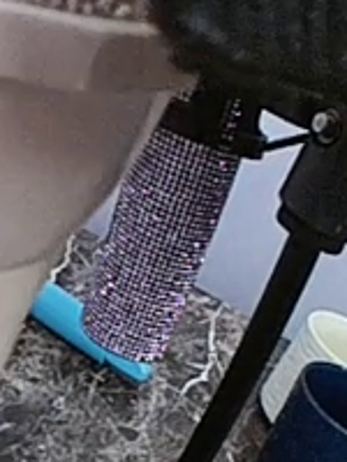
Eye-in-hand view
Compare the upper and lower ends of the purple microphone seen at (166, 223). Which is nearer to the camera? The upper end
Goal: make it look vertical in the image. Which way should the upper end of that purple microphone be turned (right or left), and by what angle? Turn it 21 degrees left
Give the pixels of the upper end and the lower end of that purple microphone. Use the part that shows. (213, 92) and (112, 352)
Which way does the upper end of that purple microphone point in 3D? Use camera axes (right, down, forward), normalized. [0.38, -0.86, -0.34]
